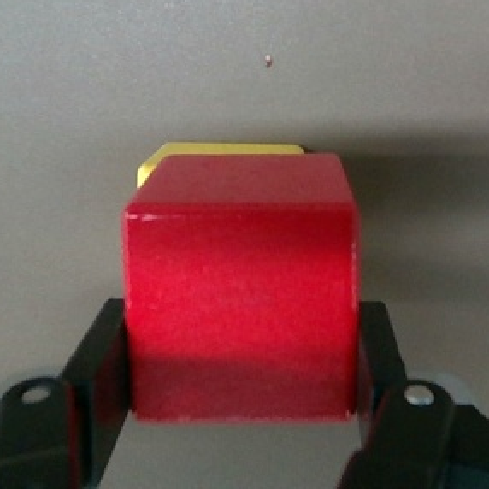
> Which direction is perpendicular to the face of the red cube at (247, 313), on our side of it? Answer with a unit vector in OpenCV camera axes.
(-0.07, 0.35, -0.93)
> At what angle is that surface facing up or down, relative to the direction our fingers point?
2 degrees down.
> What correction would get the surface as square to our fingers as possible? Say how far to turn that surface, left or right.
0 degrees.
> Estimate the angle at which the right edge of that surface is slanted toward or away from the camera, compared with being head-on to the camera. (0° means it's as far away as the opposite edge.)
4 degrees toward.
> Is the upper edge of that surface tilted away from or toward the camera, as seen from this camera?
Toward.
